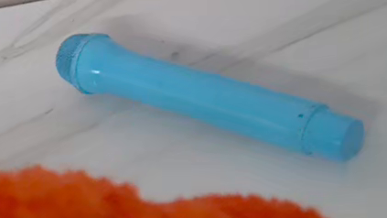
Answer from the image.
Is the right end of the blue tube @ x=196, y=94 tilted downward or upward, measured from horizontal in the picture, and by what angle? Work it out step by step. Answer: Ends: right x=361, y=146; left x=57, y=50
Result: 18 degrees down
